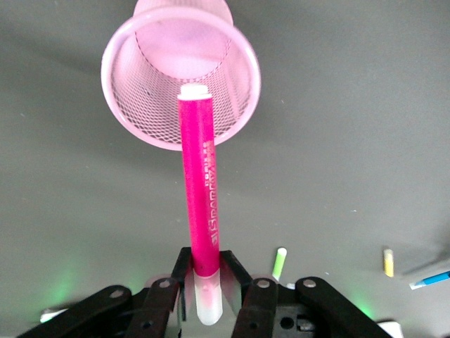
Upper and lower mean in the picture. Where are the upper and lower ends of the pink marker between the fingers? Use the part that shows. column 194, row 83 and column 212, row 324
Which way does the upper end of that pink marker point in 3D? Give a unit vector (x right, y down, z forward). x=-0.03, y=-0.91, z=-0.42
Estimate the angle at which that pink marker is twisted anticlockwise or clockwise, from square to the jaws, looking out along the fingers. 0°
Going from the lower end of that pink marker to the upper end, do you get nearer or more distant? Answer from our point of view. Nearer
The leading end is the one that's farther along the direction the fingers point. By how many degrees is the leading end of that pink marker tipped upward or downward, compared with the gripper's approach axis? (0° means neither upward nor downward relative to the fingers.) 70° down
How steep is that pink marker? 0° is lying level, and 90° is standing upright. 20°
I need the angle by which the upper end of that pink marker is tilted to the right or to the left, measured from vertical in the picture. 4° left
